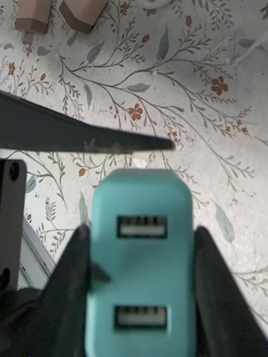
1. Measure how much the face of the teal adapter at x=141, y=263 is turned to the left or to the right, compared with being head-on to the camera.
1° left
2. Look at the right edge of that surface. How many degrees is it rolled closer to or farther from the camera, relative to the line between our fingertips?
2° closer
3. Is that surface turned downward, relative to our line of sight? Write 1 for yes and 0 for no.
1
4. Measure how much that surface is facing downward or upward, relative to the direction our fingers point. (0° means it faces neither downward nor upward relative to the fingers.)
39° up
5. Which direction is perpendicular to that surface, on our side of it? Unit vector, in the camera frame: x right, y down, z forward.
(-0.05, 0.12, -0.99)
